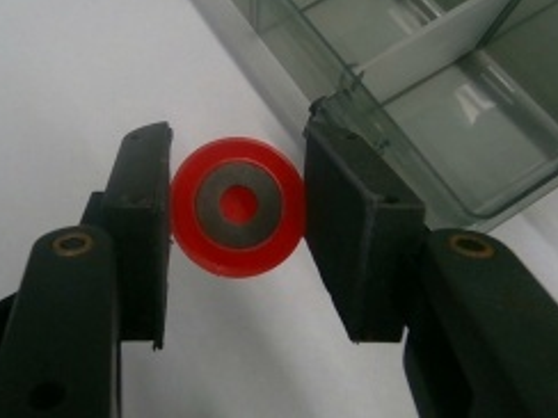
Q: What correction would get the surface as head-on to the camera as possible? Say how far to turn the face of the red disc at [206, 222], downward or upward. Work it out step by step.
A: Normal (right, down, forward): x=0.24, y=-0.01, z=-0.97
Result: Turn it 1° up
